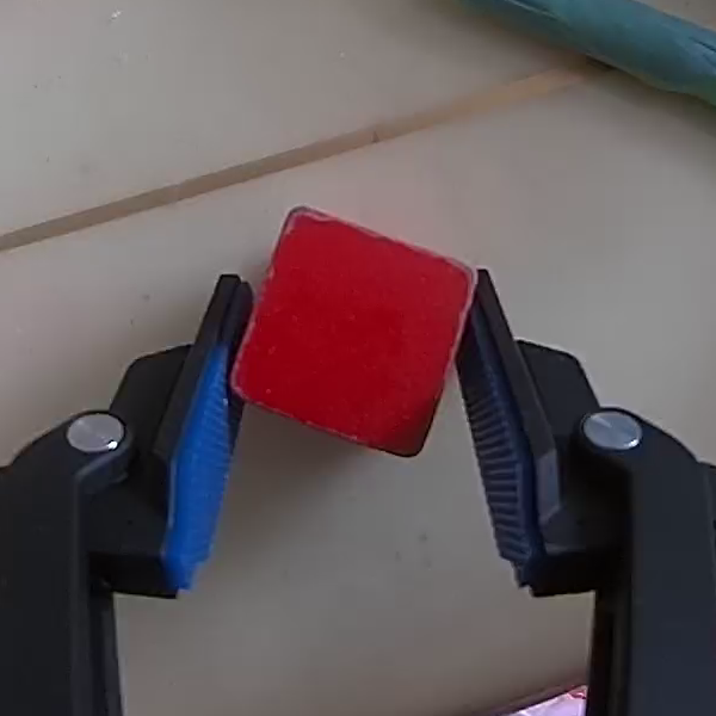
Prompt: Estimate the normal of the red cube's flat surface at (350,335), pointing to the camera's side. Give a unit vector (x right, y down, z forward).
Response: x=-0.02, y=0.04, z=-1.00

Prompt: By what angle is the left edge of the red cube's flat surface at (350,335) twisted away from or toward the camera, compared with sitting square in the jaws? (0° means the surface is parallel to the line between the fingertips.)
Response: 2 degrees away from the camera.

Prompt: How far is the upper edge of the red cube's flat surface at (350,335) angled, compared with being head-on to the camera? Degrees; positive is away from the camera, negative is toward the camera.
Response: 0

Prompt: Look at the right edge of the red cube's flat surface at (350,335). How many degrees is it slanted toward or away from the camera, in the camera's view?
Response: 2 degrees toward the camera.

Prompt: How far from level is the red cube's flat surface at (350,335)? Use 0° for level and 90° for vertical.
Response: 1 degree.

